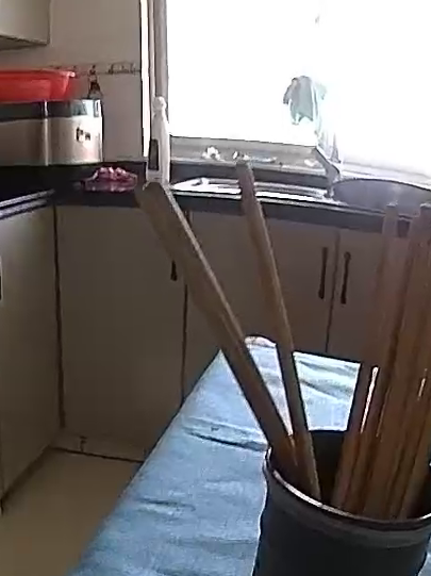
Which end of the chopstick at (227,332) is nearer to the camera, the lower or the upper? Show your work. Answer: Ends: upper (147,183); lower (299,486)
Axis, lower to upper (right, down, forward): (-0.44, -0.87, -0.22)
Result: upper
